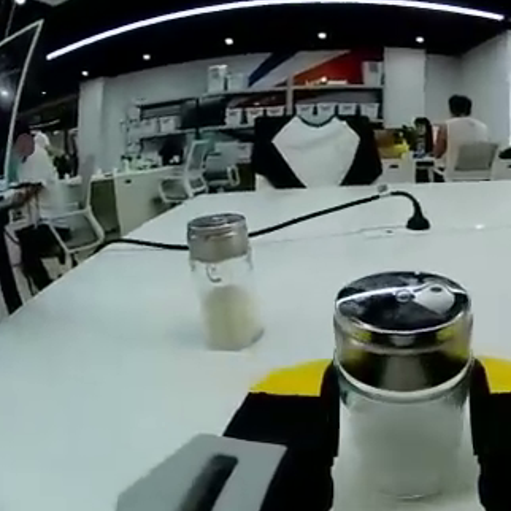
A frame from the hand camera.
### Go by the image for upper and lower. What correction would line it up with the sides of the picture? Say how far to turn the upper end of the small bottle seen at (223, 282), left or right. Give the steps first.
Ends: upper (213, 215); lower (237, 349)
Result: turn it right by 10 degrees

